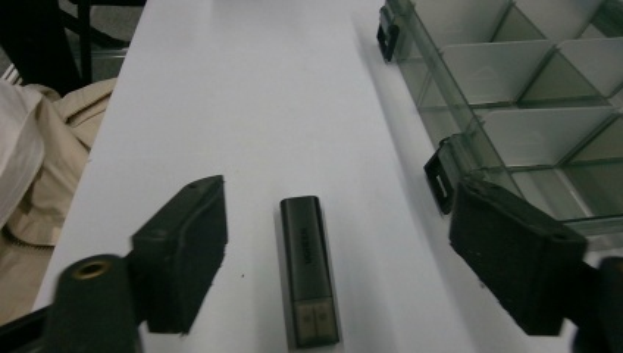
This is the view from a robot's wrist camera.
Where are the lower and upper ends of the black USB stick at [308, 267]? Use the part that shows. [315, 346] and [302, 197]
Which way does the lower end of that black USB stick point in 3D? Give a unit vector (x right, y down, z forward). (0.09, 0.83, -0.55)
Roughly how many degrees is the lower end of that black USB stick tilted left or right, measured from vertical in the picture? Right by 5°
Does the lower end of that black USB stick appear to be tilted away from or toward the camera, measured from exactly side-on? Toward
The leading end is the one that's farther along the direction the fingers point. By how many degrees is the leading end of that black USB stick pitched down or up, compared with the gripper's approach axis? Up by 38°
